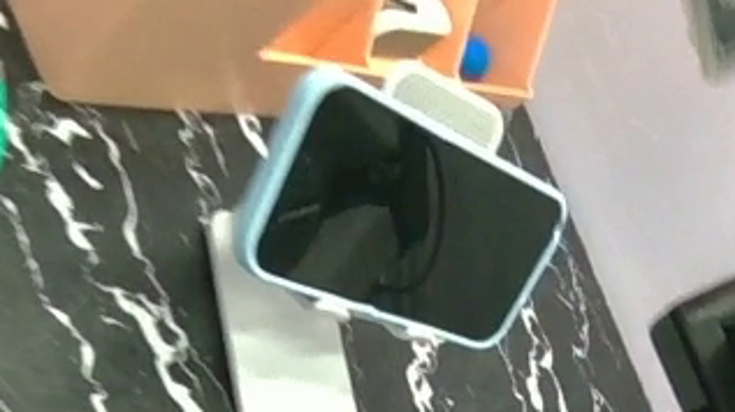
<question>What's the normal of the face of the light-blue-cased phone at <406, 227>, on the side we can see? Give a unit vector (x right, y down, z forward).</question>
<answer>[0.57, 0.36, -0.74]</answer>
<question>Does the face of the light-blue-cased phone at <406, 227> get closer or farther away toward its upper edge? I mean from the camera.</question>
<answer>Closer.</answer>
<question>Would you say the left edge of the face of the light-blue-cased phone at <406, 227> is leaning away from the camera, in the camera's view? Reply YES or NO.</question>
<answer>NO</answer>
